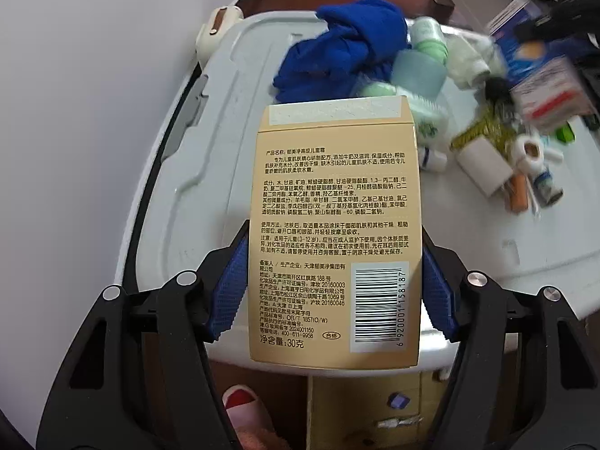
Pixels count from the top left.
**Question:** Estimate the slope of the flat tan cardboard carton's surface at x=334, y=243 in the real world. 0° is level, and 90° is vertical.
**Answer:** 19 degrees.

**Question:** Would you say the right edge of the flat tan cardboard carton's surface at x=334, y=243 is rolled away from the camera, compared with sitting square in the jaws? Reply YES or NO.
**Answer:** NO

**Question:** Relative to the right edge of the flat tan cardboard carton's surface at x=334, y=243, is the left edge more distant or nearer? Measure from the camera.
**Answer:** More distant.

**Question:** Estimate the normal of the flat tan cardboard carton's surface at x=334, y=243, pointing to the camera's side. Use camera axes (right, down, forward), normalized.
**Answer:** x=-0.26, y=-0.09, z=-0.96

